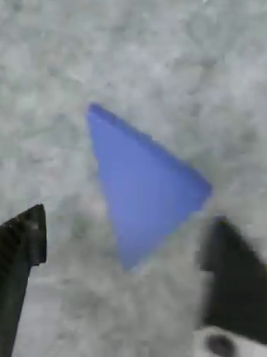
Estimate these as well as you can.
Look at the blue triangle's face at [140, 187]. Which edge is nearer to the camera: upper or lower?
upper

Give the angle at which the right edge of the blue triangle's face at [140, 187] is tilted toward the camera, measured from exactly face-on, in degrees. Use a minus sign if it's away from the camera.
1

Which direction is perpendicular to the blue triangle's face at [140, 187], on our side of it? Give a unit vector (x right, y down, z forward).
x=-0.04, y=0.49, z=-0.87

